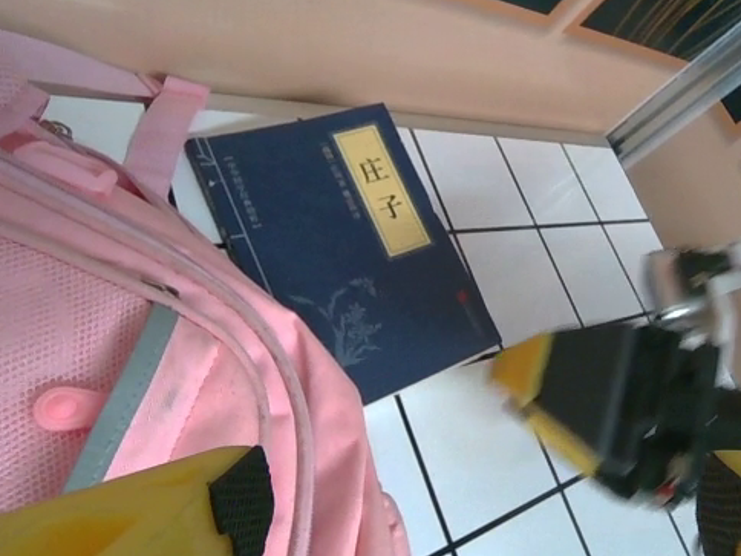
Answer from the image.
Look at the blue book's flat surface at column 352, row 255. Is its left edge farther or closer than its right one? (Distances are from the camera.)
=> Closer.
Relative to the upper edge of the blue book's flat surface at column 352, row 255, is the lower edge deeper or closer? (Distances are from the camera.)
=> Closer.
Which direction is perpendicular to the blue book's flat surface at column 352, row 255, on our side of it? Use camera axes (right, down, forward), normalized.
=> [0.27, -0.35, -0.90]
